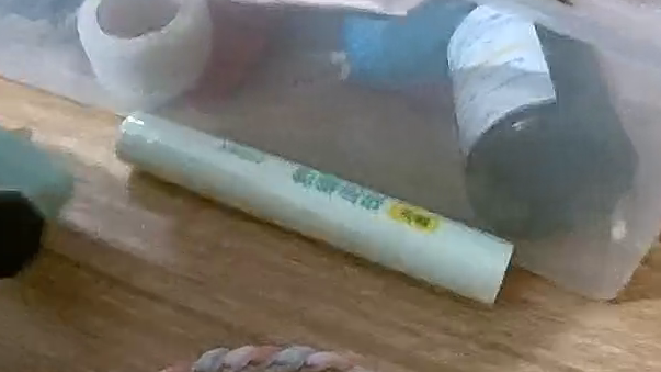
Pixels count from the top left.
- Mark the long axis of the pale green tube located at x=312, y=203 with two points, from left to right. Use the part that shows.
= x=119, y=131 and x=503, y=278
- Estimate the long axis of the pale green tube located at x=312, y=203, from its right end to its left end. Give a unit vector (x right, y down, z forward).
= (-0.89, -0.33, 0.30)
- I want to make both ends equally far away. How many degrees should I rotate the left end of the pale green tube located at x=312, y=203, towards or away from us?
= Turn it 20° towards us
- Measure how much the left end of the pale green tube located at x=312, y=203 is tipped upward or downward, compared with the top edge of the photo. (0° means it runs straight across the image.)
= 21° upward
